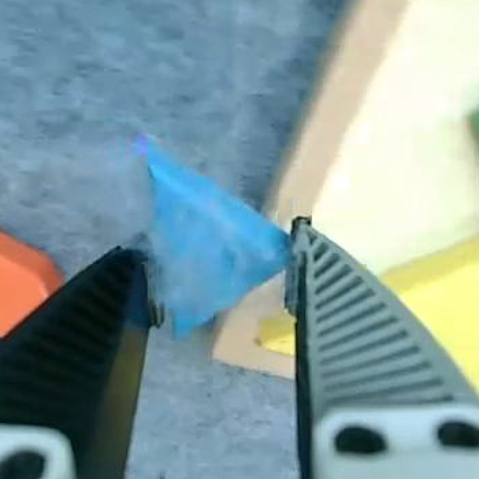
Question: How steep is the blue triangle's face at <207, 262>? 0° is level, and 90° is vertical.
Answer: 11°

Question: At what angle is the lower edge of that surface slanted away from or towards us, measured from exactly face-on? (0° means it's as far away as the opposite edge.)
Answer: away from us by 27°

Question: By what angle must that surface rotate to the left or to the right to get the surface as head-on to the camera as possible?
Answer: turn it to the right by 9°

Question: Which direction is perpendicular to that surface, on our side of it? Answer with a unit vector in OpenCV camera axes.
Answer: (-0.09, 0.42, -0.90)

